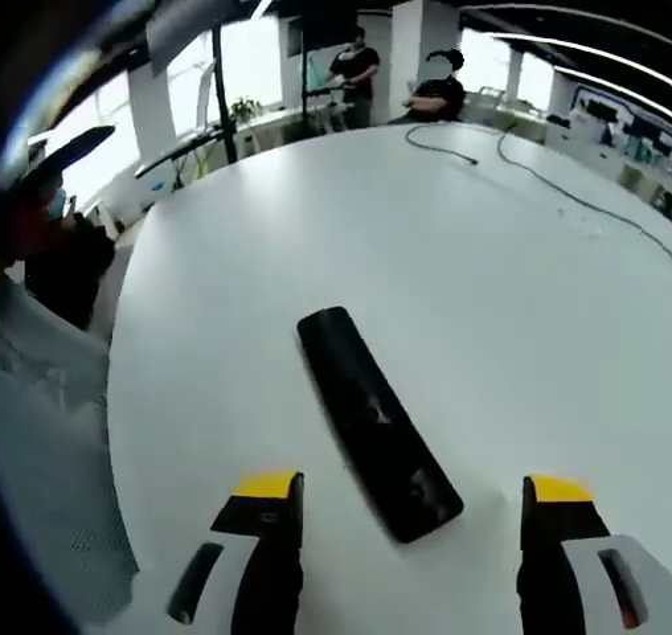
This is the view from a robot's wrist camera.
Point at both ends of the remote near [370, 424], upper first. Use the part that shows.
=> [320, 310] and [429, 533]
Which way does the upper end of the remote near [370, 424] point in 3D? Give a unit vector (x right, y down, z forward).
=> [-0.31, -0.67, 0.68]
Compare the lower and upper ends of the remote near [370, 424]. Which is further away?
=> The upper end.
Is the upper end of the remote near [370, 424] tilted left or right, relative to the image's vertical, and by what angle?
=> 26 degrees left.
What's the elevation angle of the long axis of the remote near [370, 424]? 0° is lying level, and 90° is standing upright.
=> 0 degrees.
